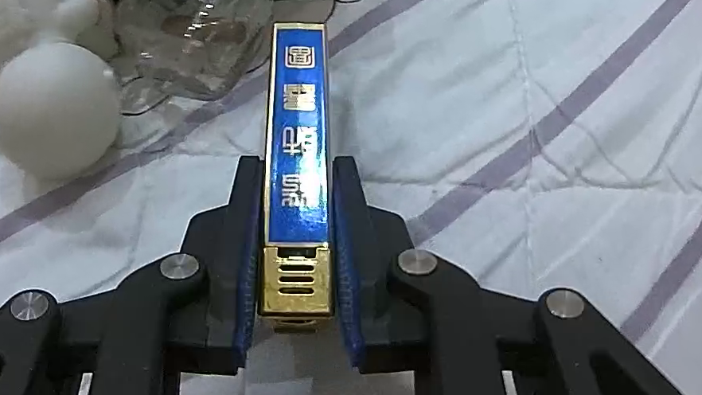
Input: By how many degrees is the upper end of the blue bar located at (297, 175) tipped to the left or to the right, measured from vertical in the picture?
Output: To the left by 1°.
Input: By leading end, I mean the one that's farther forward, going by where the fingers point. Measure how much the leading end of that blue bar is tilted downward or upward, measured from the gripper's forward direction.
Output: Upward by 38°.
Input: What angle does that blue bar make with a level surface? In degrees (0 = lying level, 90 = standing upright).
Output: 3°.
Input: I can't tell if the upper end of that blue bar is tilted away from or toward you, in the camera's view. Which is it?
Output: Away from me.
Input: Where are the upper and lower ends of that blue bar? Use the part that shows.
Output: (294, 23) and (300, 326)
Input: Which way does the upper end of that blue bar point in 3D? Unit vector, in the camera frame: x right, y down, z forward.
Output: x=-0.07, y=-0.94, z=0.33
